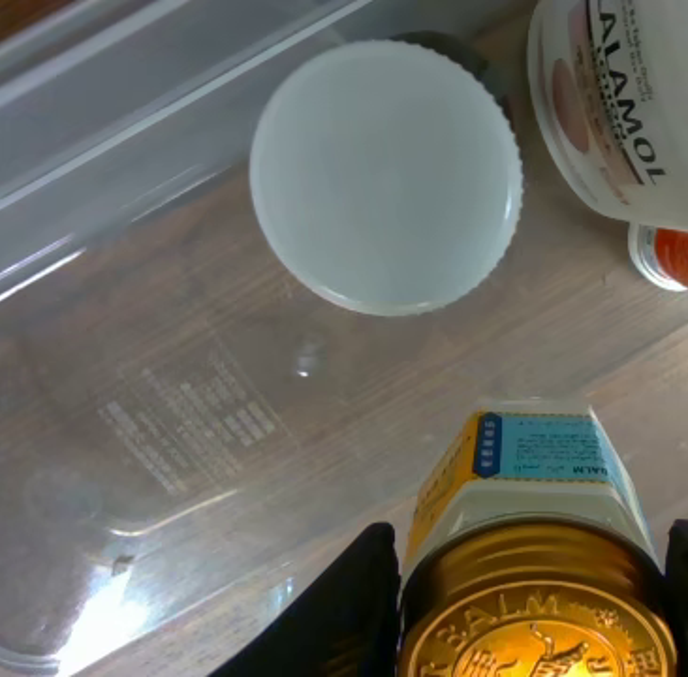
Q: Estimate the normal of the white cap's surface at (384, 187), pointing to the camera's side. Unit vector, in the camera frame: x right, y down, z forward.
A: x=-0.19, y=0.29, z=-0.94
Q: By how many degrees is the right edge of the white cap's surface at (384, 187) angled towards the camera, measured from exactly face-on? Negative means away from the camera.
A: 8
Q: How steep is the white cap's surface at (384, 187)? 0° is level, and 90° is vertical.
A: 3 deg
